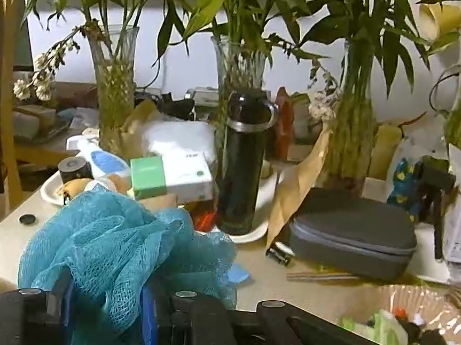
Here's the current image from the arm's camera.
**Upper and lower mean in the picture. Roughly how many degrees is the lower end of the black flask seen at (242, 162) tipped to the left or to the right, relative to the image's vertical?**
to the left by 8 deg

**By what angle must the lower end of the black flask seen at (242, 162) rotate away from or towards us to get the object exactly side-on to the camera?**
turn it towards us by 29 deg

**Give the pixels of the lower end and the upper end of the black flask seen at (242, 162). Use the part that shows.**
(230, 234) and (251, 88)

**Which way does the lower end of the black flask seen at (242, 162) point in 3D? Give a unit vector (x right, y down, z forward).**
[-0.12, 0.86, 0.49]

